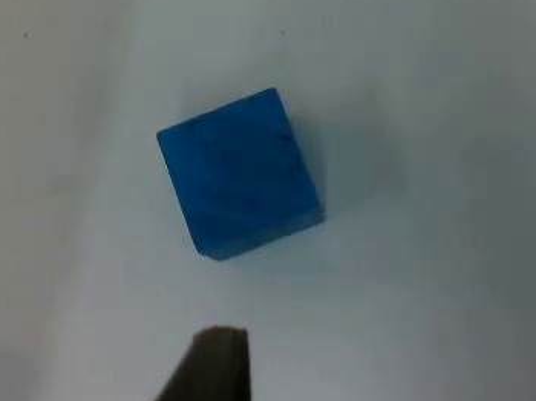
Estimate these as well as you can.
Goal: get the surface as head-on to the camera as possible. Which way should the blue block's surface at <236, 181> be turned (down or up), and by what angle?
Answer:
Turn it 11° down
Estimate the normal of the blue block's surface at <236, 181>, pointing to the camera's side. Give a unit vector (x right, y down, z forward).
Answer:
[-0.11, -0.16, -0.98]
